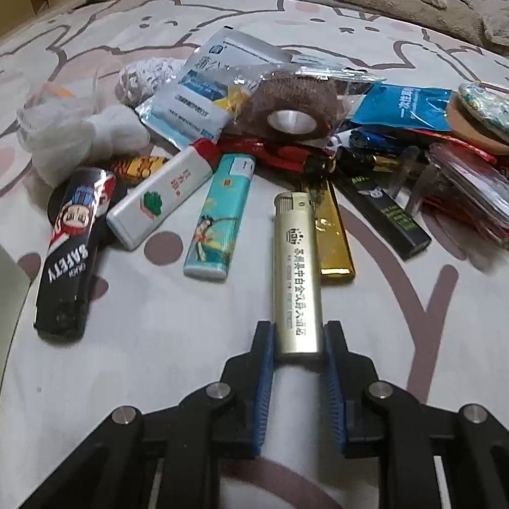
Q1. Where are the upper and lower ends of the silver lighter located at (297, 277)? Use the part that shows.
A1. (292, 191) and (301, 362)

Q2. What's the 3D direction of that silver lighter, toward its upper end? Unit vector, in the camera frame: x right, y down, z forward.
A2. (0.03, -0.83, 0.56)

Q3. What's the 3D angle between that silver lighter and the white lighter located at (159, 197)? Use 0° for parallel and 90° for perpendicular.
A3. 28°

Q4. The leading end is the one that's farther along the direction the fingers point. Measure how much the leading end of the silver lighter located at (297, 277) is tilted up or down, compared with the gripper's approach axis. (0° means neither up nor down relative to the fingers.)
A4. 41° up

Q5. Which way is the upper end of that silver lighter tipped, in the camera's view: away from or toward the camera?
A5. Away

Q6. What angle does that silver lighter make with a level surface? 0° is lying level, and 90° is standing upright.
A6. 1°

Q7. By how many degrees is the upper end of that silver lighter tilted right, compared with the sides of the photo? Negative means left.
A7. -3

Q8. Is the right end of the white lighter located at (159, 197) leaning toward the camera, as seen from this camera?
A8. No

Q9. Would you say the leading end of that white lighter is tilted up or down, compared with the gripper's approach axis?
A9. Up

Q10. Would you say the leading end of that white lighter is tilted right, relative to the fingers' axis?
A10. Yes

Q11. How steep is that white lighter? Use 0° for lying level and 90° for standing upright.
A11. 0°

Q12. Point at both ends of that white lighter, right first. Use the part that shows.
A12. (203, 156) and (117, 240)

